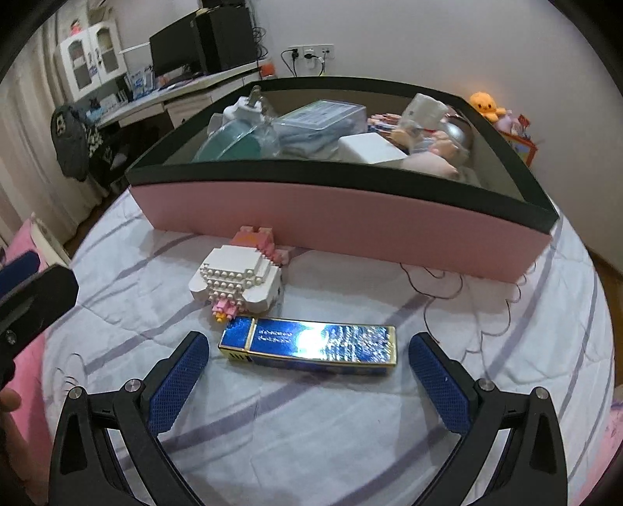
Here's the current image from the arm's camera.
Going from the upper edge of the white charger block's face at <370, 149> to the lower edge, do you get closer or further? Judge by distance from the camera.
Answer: Closer
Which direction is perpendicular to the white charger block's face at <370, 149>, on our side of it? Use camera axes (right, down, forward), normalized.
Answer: (-0.11, -0.61, -0.79)
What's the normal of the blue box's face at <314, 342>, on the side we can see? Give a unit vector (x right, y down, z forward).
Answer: (-0.06, -0.65, -0.76)
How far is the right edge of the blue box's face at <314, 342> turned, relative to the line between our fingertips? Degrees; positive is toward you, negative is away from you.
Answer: 4
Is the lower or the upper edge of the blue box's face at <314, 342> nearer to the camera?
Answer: The lower edge
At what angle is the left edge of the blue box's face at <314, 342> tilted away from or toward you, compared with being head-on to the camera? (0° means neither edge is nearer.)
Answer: Away from me by 3 degrees
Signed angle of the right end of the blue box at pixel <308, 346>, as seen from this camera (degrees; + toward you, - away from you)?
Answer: 7
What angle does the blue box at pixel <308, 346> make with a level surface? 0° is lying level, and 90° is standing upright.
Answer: 0 degrees
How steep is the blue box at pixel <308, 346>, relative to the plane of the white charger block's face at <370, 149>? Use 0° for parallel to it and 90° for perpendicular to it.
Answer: 3 degrees
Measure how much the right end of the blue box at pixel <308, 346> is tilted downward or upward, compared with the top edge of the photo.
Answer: Downward by 6 degrees
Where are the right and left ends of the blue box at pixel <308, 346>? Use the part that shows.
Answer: <396, 352> and <220, 333>
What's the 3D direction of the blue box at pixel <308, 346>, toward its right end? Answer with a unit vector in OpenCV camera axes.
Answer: (0.99, 0.06, -0.12)
